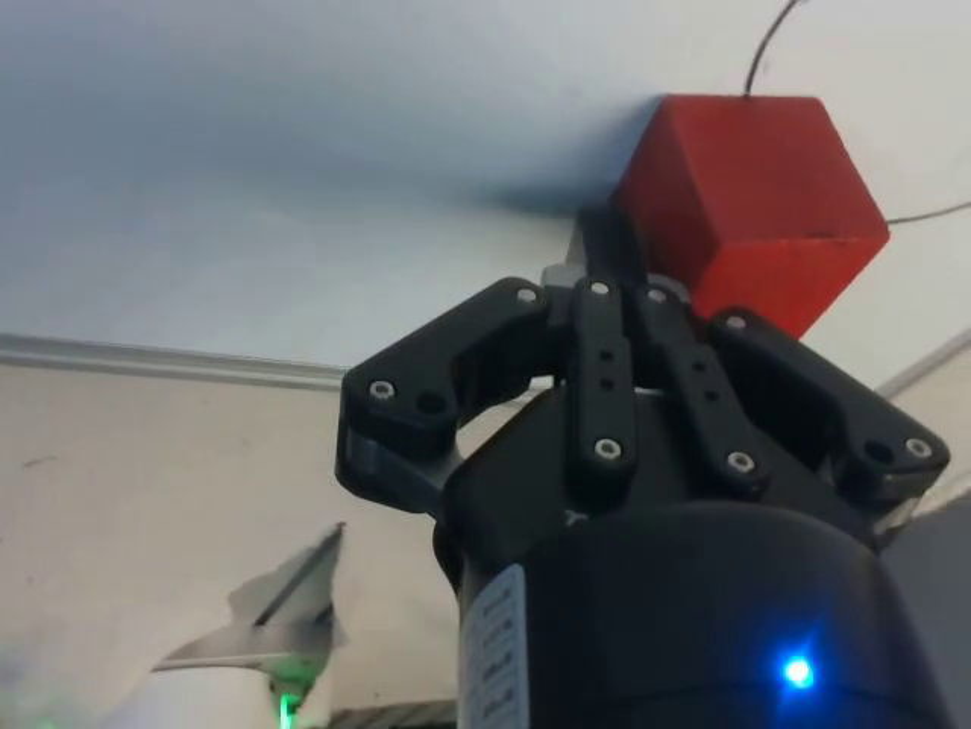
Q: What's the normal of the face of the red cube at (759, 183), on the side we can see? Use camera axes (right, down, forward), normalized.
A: x=0.12, y=-0.72, z=-0.69
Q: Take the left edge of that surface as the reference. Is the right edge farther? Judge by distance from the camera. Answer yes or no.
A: Yes.
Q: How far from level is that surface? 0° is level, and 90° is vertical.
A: 75°.
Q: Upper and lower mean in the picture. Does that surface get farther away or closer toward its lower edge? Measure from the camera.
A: Closer.
